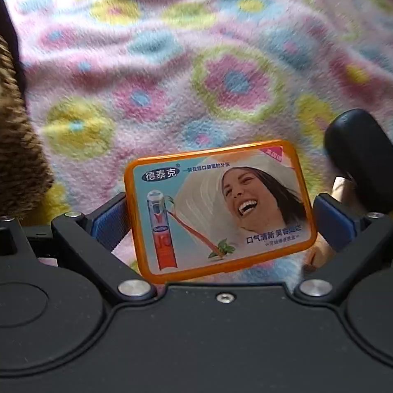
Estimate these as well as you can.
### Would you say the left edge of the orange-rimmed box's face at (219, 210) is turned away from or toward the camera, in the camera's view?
Toward

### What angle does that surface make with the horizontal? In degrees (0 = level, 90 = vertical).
9 degrees

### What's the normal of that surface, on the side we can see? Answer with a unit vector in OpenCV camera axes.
[0.10, -0.16, -0.98]

